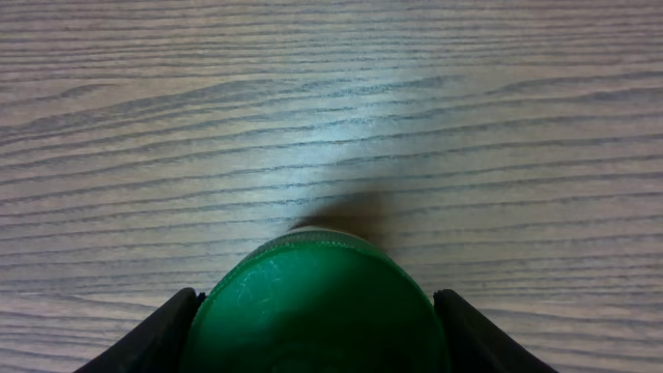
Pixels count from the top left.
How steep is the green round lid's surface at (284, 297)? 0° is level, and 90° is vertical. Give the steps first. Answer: Normal (right, down, forward): (-0.05, -0.22, -0.97)
Up: (-0.05, 0.04, -1.00)
Result: 15°
